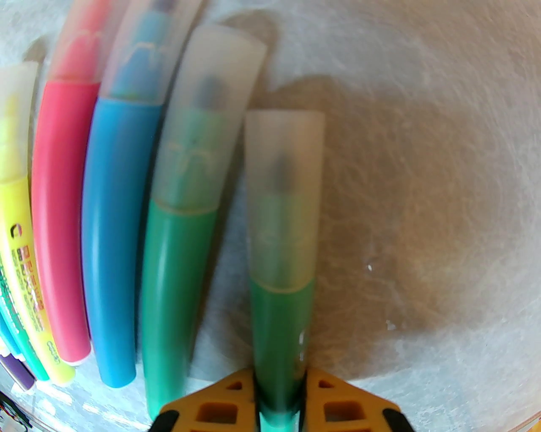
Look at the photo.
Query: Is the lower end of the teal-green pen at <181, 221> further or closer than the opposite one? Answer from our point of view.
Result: further
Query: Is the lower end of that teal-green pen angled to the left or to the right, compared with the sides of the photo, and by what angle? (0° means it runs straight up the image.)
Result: 10 degrees left
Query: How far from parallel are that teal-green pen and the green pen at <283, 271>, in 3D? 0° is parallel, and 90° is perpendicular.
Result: 16 degrees
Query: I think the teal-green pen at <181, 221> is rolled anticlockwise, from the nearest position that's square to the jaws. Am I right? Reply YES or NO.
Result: NO
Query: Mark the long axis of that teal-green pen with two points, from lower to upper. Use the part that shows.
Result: <163, 419> and <234, 29>
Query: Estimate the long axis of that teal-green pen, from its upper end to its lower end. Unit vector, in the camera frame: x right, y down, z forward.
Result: [-0.27, 0.93, 0.26]
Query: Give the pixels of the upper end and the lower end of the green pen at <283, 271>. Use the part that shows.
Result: <286, 110> and <278, 429>
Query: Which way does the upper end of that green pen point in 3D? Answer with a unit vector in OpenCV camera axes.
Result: [0.00, -0.95, -0.31]
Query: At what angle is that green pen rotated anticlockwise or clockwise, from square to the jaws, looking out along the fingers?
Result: 1 degree clockwise
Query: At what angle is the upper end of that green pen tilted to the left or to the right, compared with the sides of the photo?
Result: 1 degree right
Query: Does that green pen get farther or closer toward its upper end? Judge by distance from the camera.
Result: closer
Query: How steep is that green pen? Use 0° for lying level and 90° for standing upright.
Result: 3 degrees
